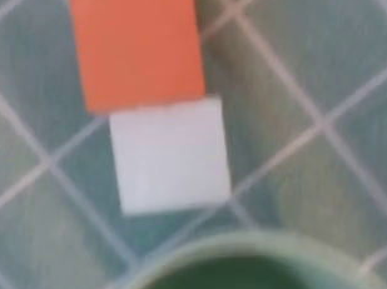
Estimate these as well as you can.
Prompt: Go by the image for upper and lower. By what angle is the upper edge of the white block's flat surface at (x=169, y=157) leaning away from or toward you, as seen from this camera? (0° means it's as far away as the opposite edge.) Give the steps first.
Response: Normal (right, down, forward): [0.11, 0.02, -0.99]
Result: 2 degrees toward.

